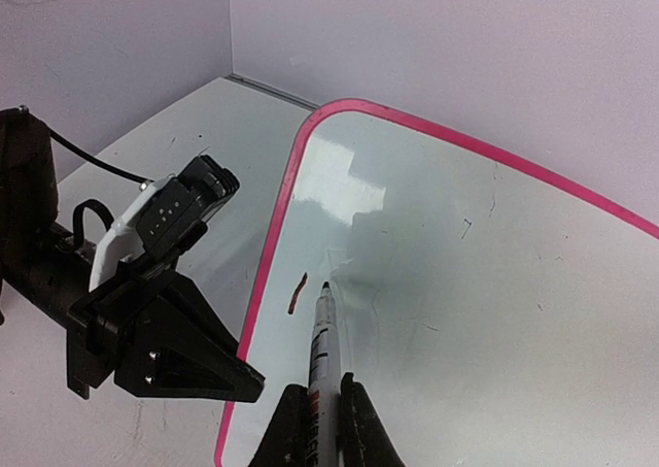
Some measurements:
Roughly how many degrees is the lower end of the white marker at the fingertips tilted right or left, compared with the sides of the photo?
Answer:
1° left
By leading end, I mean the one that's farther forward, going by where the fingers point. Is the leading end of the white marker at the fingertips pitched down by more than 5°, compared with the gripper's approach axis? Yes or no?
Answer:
yes
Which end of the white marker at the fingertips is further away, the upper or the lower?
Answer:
upper
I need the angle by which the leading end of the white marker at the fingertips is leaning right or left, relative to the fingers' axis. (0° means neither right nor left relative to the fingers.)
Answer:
1° right
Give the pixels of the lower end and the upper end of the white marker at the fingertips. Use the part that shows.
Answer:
(322, 466) and (326, 281)
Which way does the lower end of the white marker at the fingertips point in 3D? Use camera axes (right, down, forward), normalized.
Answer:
[0.00, 0.26, -0.96]
